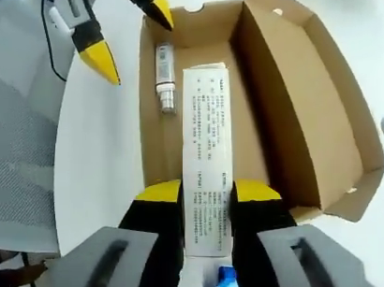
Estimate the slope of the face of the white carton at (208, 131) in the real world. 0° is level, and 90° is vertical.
11°.
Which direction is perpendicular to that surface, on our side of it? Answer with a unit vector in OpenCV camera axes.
[-0.15, -0.05, -0.99]
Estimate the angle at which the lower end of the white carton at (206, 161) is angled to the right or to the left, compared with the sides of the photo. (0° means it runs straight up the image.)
0°.
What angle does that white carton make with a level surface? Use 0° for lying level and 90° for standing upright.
9°.
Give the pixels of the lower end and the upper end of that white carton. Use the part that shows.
(207, 257) and (206, 64)
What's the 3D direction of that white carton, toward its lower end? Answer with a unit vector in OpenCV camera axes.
[-0.01, 1.00, -0.08]
